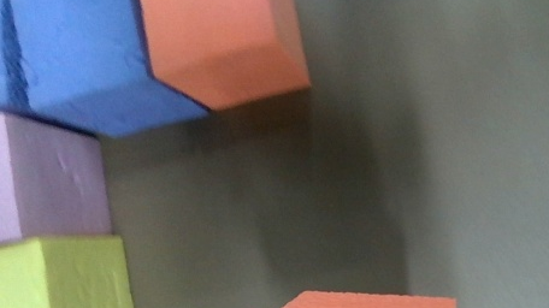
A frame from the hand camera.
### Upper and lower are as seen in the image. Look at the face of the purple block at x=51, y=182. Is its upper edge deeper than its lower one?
Yes.

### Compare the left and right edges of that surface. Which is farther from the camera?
Right.

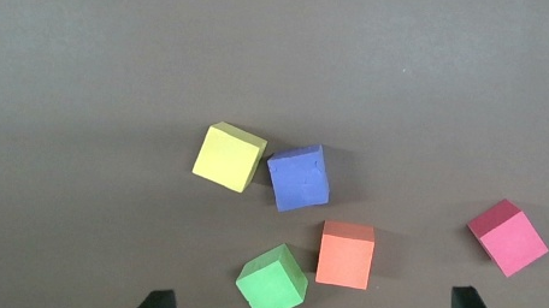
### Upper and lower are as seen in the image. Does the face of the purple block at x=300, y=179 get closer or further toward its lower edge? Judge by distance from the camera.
Further.

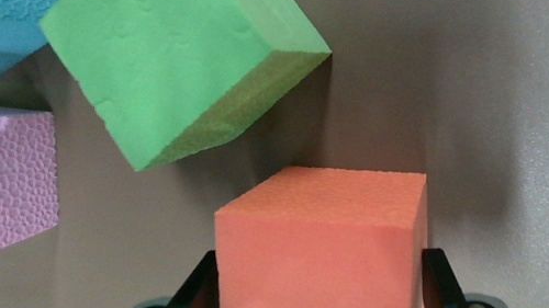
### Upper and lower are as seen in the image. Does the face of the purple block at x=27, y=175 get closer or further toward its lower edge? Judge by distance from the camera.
Further.

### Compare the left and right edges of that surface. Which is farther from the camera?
Right.

